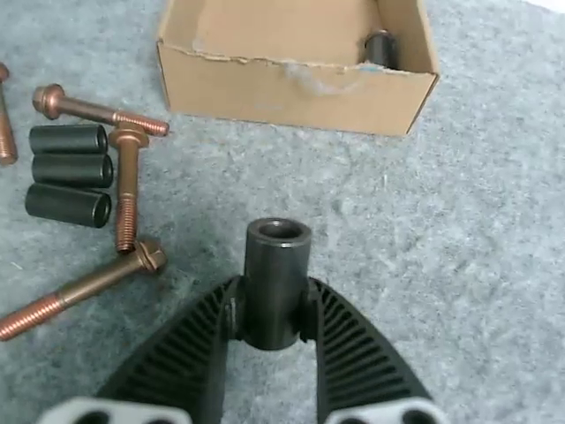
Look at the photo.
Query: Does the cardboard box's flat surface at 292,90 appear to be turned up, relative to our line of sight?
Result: No.
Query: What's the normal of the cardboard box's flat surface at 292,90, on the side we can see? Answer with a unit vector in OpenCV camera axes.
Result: [-0.03, 0.88, -0.48]
